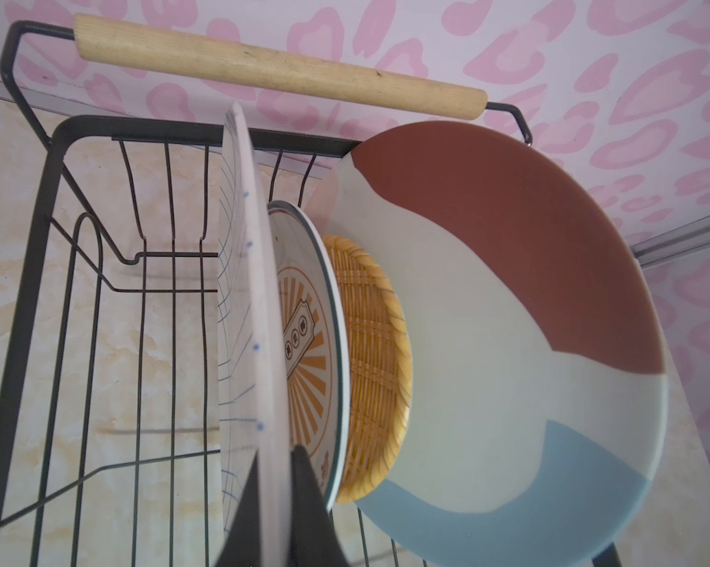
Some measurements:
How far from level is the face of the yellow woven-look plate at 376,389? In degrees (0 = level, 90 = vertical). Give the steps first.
Normal (right, down, forward): [-0.79, -0.14, -0.60]
Up: [0.44, -0.34, -0.83]
Result: 79 degrees
